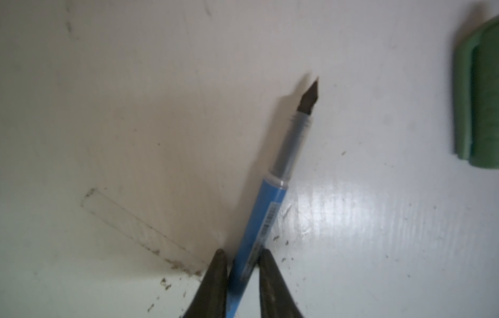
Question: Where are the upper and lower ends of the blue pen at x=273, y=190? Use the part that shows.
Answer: x=318, y=78 and x=223, y=315

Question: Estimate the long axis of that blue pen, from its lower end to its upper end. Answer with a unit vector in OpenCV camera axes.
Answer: (0.36, -0.92, -0.15)

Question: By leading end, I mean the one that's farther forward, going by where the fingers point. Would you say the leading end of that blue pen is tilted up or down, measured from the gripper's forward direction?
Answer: up

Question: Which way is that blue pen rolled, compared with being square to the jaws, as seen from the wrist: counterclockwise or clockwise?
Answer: clockwise

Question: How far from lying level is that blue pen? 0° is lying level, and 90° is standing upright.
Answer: 4 deg

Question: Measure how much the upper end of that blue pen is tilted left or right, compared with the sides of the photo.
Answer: right by 22 deg

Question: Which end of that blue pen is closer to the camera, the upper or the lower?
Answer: the upper end

